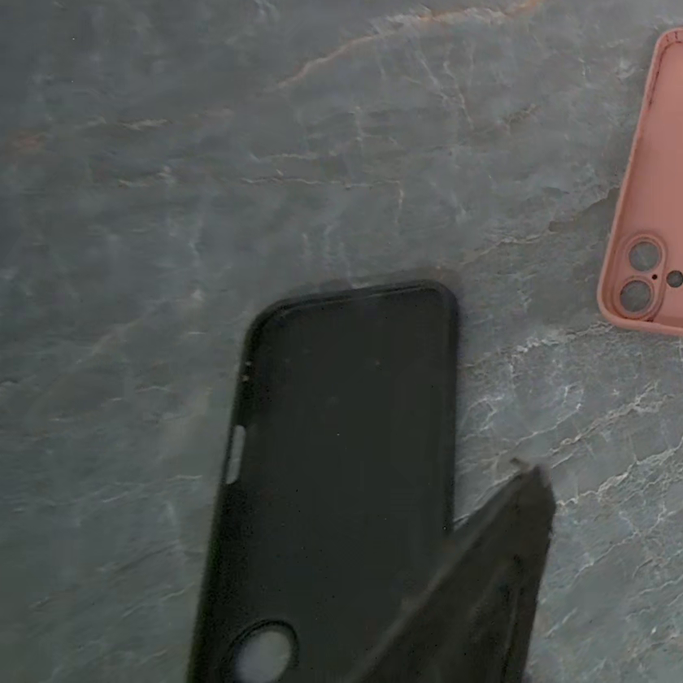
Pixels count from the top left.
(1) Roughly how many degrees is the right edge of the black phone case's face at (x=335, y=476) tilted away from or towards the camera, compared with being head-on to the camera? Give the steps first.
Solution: Normal (right, down, forward): [-0.51, -0.16, -0.85]
Result: 30° towards
